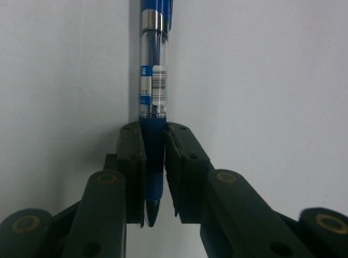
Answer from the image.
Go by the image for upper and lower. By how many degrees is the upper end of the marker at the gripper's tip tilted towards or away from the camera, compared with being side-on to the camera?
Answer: 8° towards
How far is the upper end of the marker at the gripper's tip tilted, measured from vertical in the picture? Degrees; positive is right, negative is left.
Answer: 0
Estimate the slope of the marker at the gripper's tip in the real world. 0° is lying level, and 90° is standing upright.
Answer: 2°
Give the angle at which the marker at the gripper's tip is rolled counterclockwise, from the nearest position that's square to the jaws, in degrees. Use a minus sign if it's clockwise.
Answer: 2
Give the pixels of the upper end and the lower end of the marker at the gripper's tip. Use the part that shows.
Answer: x=152, y=0 and x=154, y=226
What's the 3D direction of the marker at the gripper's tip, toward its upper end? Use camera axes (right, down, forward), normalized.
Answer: [0.01, -0.99, -0.17]
